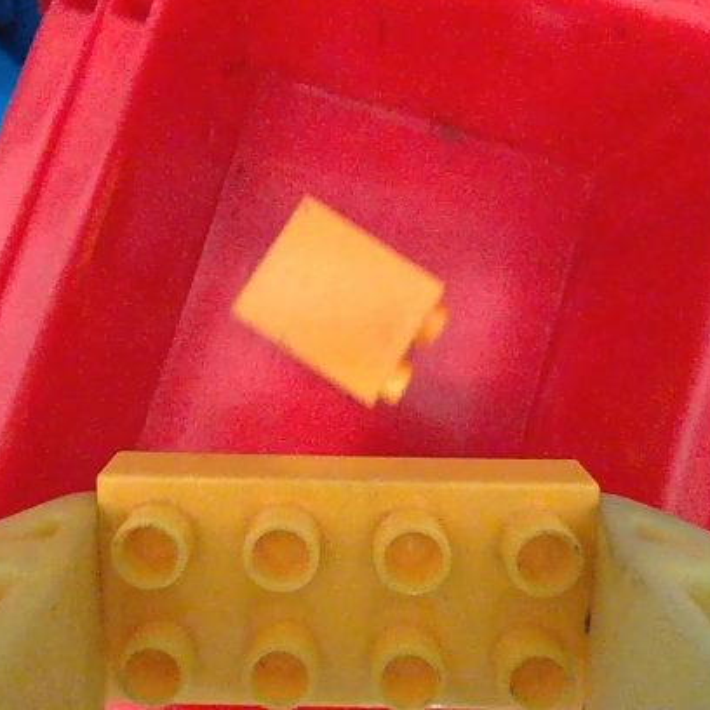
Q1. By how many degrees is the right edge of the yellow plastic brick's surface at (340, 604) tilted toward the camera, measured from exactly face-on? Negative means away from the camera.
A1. 0

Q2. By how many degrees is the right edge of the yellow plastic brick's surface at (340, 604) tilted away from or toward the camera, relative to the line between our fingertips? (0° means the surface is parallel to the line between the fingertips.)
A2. away by 1 degree

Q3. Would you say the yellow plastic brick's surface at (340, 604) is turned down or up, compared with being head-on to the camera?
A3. down

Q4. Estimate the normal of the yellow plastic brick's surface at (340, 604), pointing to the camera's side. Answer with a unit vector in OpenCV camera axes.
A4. x=0.03, y=0.16, z=-0.99

